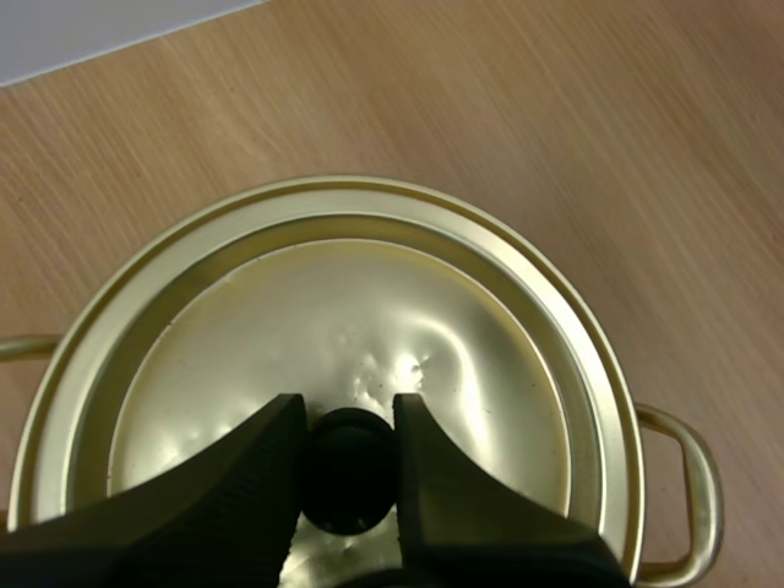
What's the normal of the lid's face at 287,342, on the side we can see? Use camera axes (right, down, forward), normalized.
(0.14, -0.22, -0.97)

